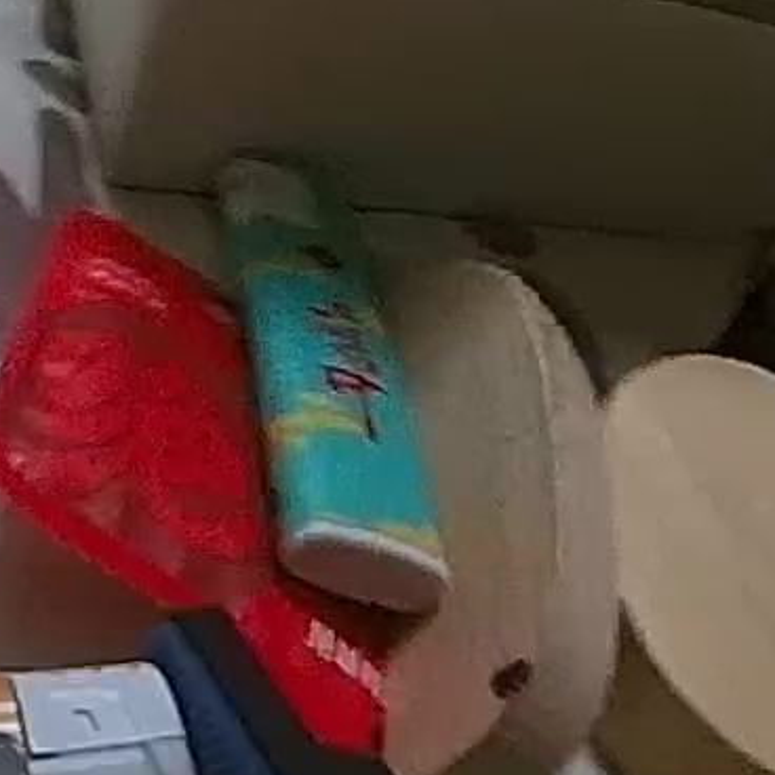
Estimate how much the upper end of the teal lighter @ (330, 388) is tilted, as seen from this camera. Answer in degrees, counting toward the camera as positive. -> -50
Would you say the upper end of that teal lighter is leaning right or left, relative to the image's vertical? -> Left
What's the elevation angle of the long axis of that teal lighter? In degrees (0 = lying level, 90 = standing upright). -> 9°
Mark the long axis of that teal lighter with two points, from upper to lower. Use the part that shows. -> (263, 153) and (383, 626)
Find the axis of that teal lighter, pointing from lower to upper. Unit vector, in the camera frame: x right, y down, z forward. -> (-0.21, -0.64, 0.74)
